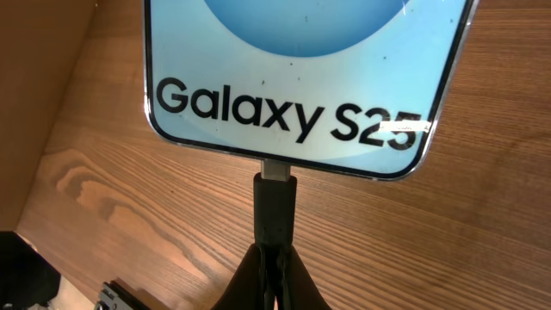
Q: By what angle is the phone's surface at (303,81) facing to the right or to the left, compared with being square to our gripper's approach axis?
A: 8 degrees to the left
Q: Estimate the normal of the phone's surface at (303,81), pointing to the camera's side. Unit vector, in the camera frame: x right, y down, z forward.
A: (-0.13, 0.31, -0.94)
